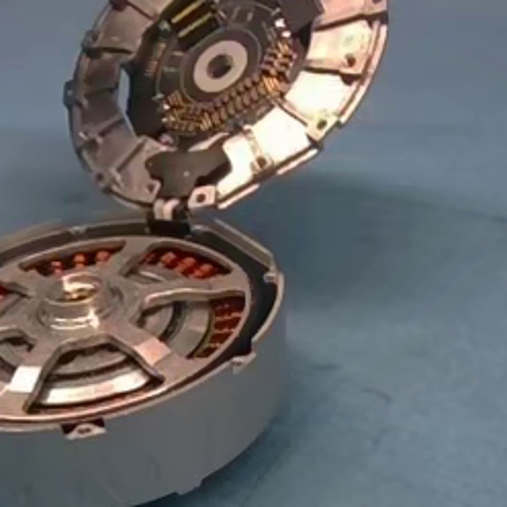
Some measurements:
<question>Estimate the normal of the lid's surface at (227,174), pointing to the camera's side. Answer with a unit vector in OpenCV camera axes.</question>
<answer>x=-0.32, y=-0.54, z=-0.78</answer>
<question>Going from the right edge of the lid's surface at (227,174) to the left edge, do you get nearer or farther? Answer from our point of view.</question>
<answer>Farther</answer>
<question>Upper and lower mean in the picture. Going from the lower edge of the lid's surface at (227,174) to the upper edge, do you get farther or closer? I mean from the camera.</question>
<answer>Farther</answer>
